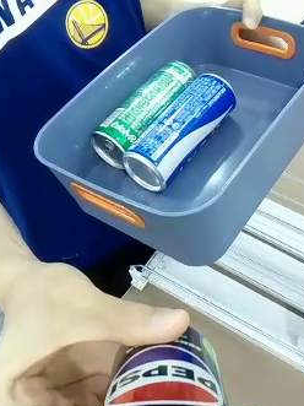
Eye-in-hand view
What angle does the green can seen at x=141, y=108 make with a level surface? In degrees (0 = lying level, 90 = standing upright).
2°
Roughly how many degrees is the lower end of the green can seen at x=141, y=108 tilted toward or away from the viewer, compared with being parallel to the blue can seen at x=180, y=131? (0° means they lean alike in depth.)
0°
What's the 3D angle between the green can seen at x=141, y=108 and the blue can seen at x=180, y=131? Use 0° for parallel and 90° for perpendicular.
2°
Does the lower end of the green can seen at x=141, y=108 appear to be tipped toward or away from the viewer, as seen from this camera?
toward
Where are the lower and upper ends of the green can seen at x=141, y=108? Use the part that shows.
x=98, y=154 and x=186, y=64
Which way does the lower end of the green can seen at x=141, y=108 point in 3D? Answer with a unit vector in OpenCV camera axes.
x=-0.59, y=0.73, z=-0.35
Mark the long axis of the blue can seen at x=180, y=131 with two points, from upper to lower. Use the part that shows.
x=224, y=80 and x=138, y=183
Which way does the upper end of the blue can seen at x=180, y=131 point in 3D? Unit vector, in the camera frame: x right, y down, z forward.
x=0.57, y=-0.74, z=0.35
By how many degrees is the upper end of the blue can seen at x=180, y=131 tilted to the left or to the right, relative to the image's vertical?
right by 40°
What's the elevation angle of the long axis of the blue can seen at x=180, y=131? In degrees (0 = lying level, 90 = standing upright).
3°
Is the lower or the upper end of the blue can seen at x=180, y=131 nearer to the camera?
lower
